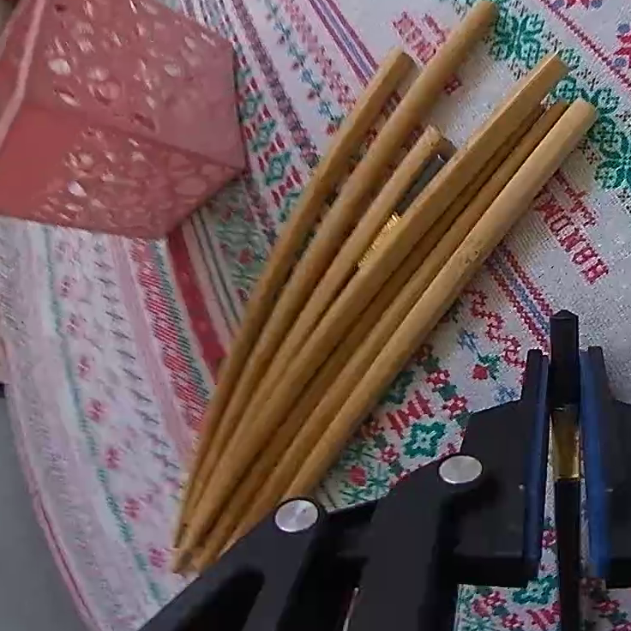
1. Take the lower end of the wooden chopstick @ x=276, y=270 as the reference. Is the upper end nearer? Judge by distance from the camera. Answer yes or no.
Yes.
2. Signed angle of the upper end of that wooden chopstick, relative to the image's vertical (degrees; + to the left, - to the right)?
-26
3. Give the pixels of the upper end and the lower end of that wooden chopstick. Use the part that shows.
x=404, y=52 and x=184, y=502
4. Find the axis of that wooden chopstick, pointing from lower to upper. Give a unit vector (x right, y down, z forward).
[0.45, -0.81, -0.38]
